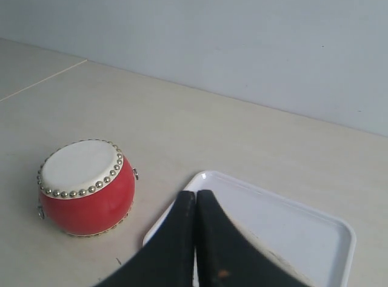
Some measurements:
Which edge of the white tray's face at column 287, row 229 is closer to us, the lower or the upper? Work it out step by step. Normal (right, down, forward): [-0.07, -0.77, -0.63]
Result: Lower
